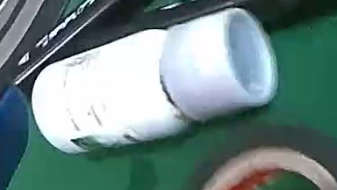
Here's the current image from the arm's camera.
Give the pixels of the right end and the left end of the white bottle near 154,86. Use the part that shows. 271,46 and 35,122
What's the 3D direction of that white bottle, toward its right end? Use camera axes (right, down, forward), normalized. x=0.82, y=-0.27, z=-0.50
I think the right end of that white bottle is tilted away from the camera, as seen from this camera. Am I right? no
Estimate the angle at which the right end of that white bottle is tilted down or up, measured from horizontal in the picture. 18° up
